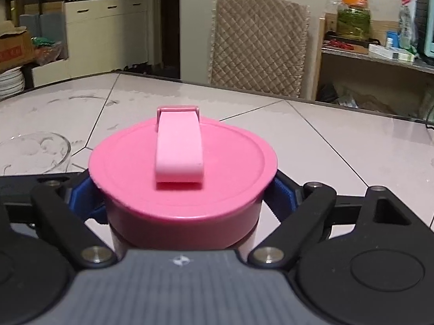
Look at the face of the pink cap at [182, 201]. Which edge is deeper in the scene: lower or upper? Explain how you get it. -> Normal (right, down, forward): (0.05, -0.81, -0.58)
Result: upper
